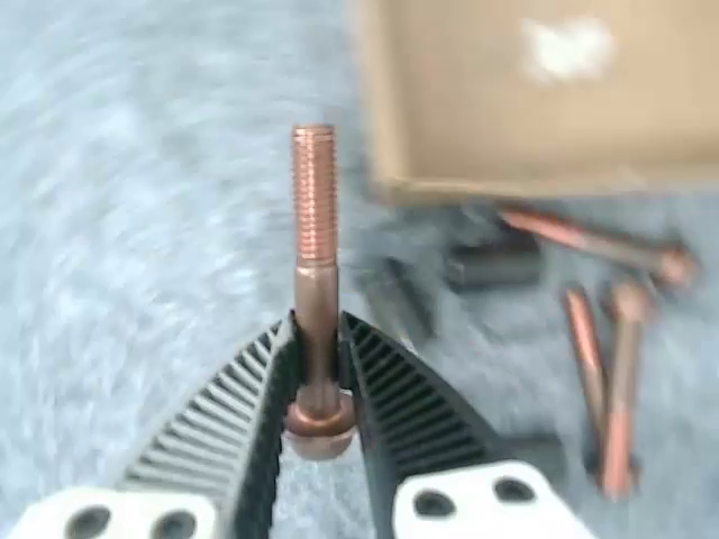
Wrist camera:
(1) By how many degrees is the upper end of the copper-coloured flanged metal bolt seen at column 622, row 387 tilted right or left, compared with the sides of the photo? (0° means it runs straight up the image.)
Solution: right by 5 deg
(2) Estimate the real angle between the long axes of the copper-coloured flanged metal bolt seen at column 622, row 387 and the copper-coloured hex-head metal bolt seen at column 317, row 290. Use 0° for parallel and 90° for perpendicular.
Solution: 13 deg
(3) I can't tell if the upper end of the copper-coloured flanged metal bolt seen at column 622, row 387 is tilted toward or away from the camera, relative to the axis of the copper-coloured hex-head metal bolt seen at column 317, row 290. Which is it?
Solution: away from the camera
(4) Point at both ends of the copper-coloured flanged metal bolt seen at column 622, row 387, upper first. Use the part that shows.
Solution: column 632, row 282 and column 612, row 499
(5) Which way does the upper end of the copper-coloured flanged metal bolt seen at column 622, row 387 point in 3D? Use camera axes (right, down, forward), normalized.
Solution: [0.08, -1.00, 0.00]
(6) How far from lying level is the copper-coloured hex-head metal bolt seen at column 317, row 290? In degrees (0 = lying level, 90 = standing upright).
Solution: 11 deg
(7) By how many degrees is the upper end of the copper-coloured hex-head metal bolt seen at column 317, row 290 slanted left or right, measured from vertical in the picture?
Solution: left by 2 deg
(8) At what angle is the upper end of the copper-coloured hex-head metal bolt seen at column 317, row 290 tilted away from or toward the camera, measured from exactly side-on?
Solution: toward the camera by 15 deg
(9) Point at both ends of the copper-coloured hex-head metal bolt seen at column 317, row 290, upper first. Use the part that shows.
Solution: column 311, row 125 and column 322, row 459
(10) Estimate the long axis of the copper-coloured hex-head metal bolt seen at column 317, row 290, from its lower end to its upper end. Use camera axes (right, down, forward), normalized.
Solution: [-0.02, -0.98, -0.20]
